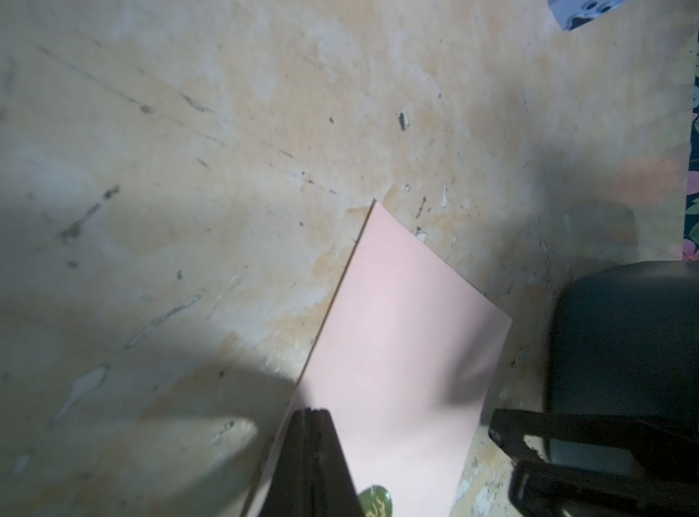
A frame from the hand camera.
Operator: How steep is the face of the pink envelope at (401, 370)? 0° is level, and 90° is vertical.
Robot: 0 degrees
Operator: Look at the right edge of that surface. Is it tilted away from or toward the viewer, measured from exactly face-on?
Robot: Away
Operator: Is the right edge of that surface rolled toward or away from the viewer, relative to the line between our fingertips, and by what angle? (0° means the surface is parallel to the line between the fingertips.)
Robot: Away by 31 degrees
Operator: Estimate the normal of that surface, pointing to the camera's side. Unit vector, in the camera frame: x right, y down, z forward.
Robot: x=0.61, y=0.05, z=-0.79
